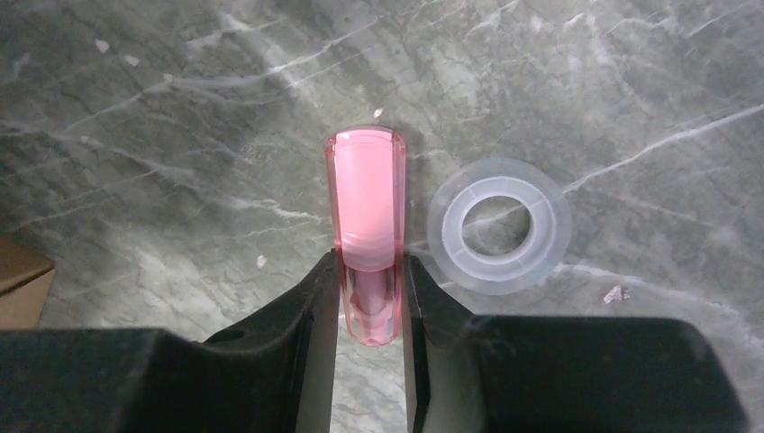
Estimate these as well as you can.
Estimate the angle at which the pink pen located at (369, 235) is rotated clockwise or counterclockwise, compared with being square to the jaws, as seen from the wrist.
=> 3° counterclockwise.
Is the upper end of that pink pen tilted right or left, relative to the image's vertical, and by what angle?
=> 4° left.
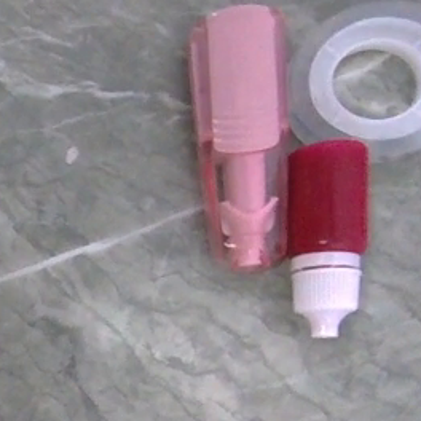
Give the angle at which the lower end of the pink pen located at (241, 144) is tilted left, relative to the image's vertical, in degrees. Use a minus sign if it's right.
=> -3
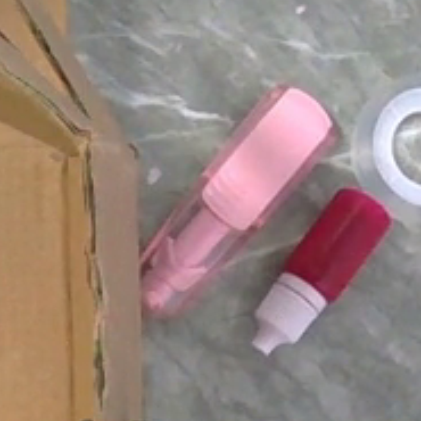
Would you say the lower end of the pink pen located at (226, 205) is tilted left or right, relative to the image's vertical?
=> Left.
